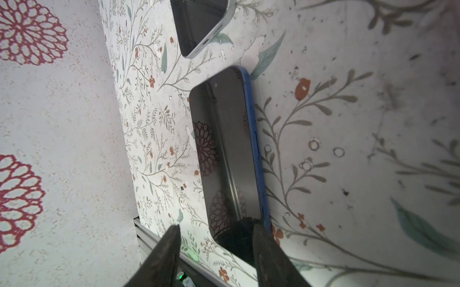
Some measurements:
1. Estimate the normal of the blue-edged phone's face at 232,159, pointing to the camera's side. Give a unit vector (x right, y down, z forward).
(-0.70, 0.16, -0.70)
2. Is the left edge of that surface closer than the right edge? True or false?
False.
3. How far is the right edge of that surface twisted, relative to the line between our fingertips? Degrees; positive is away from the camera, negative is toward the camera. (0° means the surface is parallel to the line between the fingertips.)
-48
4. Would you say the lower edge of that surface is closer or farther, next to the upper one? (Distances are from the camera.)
Farther.
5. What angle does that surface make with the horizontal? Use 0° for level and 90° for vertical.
1°.
